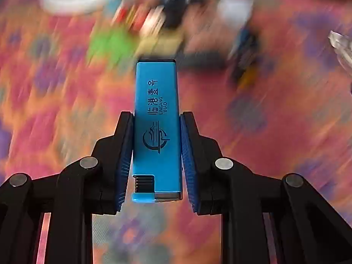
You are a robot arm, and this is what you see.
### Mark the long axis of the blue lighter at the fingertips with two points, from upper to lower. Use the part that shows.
x=156, y=59 and x=156, y=202

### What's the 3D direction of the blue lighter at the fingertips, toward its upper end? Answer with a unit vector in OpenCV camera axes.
[-0.05, -0.91, 0.41]

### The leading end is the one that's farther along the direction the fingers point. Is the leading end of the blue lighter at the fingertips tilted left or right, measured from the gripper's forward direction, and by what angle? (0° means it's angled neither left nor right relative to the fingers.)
0°

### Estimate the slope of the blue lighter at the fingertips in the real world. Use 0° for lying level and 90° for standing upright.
2°

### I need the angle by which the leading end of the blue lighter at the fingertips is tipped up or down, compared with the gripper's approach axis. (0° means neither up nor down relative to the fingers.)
32° up

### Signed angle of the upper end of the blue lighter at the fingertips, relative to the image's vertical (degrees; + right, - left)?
0

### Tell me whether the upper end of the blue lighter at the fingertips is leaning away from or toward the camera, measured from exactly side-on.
away

